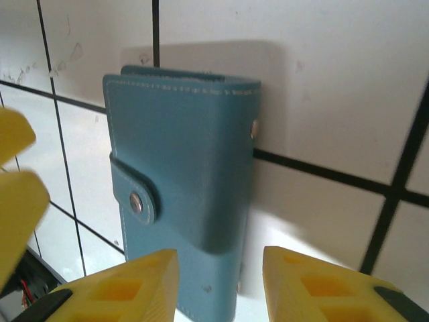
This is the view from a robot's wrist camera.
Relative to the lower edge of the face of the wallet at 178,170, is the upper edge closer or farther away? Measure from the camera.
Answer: Closer
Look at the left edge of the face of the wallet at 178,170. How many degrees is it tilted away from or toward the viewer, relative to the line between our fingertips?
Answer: Away by 38°
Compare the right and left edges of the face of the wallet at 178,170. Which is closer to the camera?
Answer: Right
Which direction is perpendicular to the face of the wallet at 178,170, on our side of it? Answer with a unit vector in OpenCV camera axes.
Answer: (-0.62, 0.27, -0.74)
